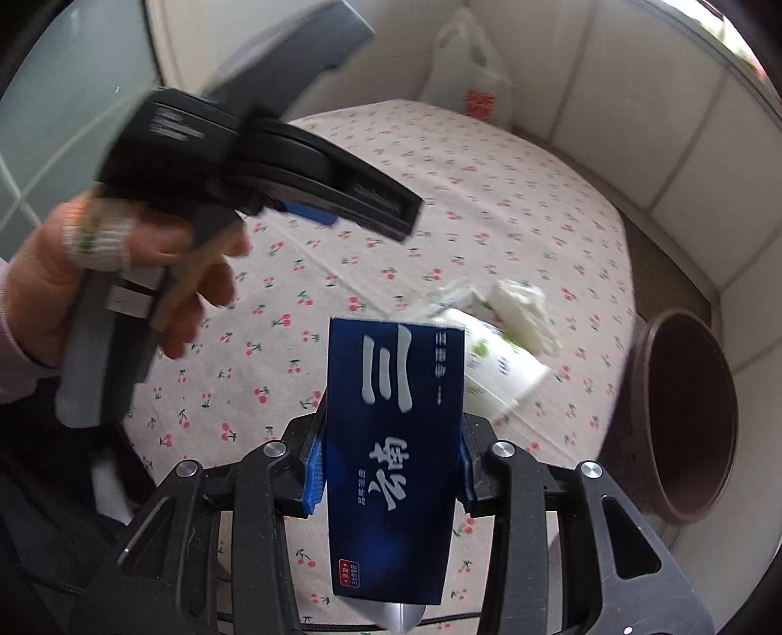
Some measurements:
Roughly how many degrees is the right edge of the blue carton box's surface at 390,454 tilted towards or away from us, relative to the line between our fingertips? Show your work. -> Normal (right, down, forward): x=-0.04, y=-0.16, z=-0.99
Line between the fingertips: x=1.00, y=0.00, z=0.00
Result: Towards by 2 degrees
